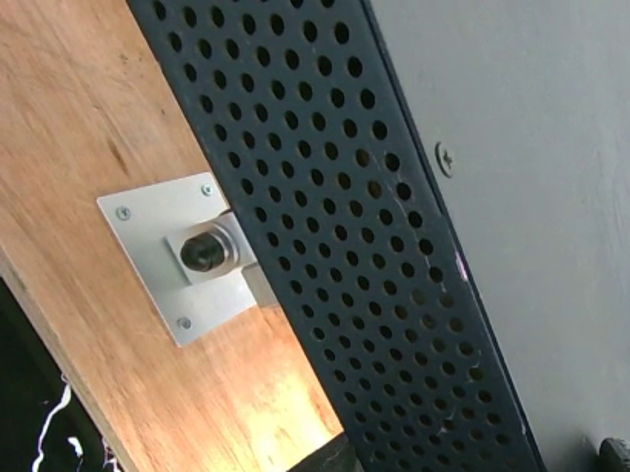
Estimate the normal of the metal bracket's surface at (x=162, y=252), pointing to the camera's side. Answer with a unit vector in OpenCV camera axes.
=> x=0.76, y=-0.30, z=-0.57
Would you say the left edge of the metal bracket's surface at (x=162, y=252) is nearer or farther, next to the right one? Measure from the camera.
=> nearer
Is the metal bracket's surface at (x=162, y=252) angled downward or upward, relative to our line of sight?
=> up
